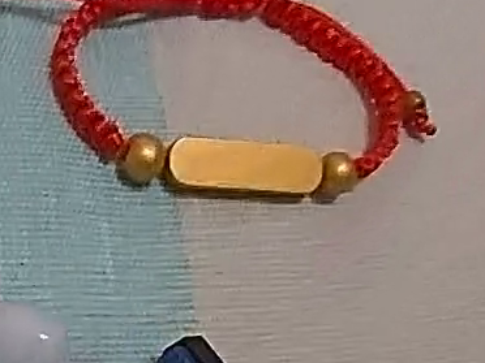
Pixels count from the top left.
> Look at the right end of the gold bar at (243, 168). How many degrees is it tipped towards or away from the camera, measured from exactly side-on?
Away by 23 deg
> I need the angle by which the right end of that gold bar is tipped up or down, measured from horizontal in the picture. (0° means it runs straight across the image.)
Down by 5 deg
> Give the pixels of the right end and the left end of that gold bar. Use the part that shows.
(321, 175) and (165, 162)
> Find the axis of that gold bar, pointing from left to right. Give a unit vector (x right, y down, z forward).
x=0.92, y=0.07, z=0.39
